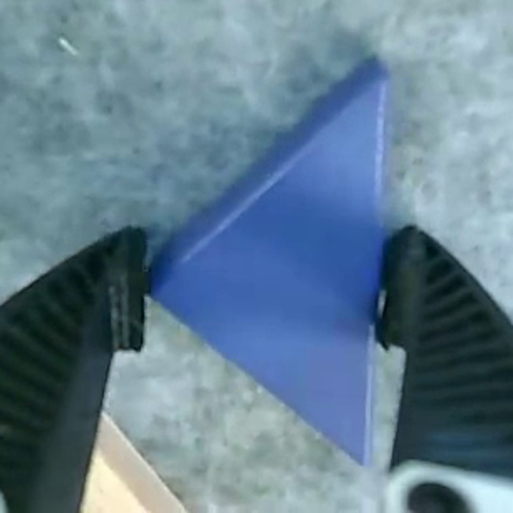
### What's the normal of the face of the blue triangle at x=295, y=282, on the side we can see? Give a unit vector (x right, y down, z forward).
x=0.00, y=0.51, z=-0.86

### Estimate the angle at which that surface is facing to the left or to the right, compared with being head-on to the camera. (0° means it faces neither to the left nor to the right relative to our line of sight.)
3 degrees right

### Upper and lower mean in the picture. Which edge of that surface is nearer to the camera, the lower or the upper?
upper

